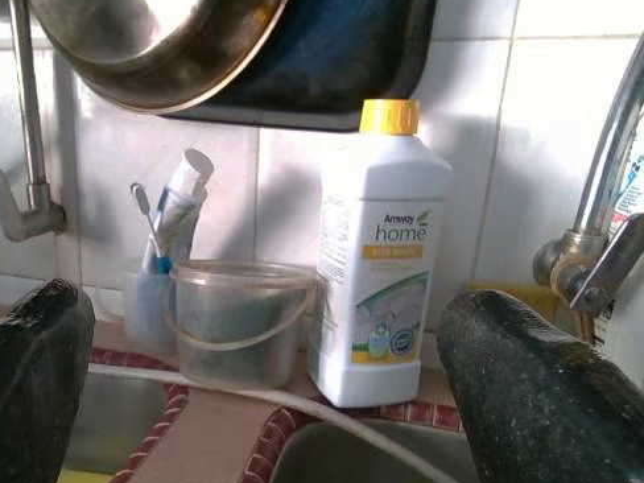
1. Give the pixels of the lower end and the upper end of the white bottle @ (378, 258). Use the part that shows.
(360, 410) and (395, 100)
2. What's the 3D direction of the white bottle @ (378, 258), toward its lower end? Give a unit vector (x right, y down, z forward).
(-0.08, 0.98, 0.17)
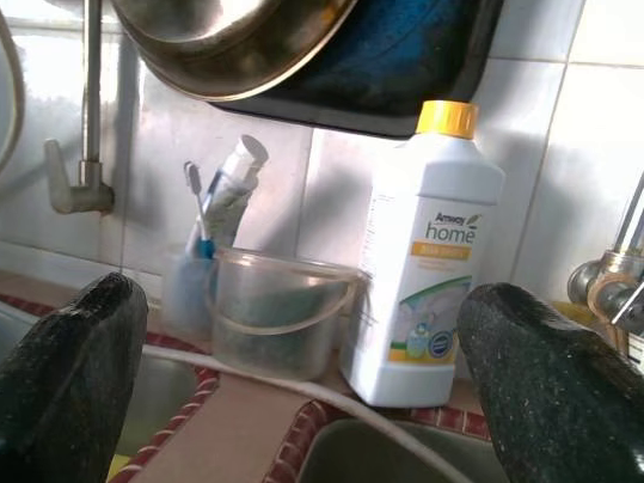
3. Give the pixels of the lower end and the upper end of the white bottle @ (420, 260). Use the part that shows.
(384, 408) and (458, 102)
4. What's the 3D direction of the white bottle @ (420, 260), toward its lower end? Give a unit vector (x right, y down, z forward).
(-0.19, 0.97, 0.13)
